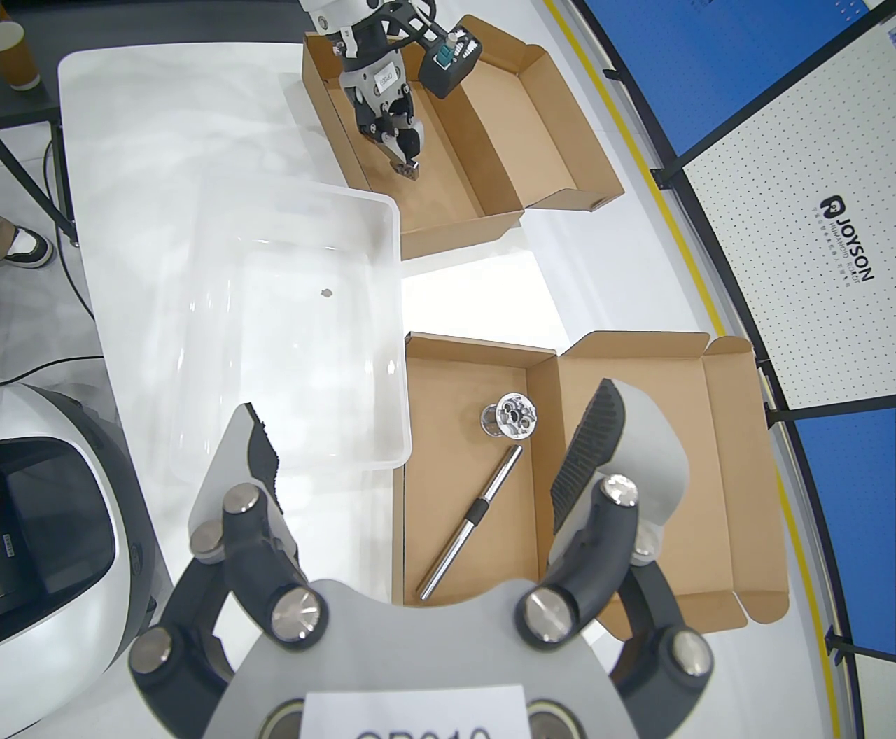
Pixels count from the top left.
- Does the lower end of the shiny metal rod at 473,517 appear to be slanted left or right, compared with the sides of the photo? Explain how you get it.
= Ends: lower 419,598; upper 520,445
Result: Left
